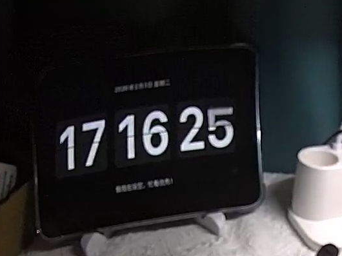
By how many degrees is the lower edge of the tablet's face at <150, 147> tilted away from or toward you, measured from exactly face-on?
9° toward
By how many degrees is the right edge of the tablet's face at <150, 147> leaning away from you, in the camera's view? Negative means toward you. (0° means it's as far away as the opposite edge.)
-7
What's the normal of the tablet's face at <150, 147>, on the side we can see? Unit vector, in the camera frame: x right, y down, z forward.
x=-0.06, y=-0.20, z=-0.98
